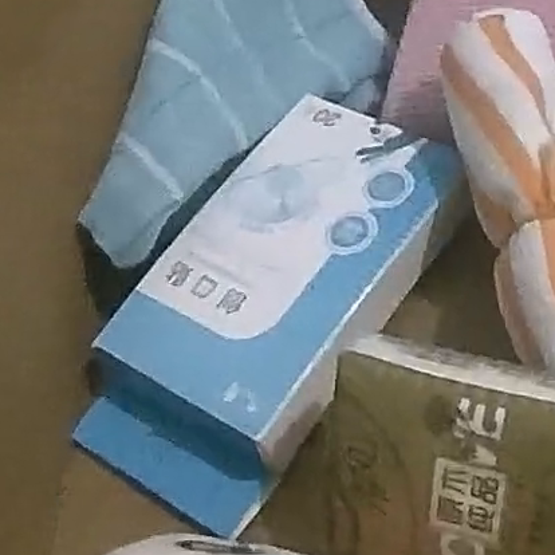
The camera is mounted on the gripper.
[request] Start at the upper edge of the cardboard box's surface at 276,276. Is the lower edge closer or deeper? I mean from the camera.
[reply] Closer
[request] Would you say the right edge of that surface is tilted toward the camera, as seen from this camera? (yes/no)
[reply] Yes
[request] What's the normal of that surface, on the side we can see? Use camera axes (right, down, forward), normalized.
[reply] (-0.27, -0.59, -0.76)
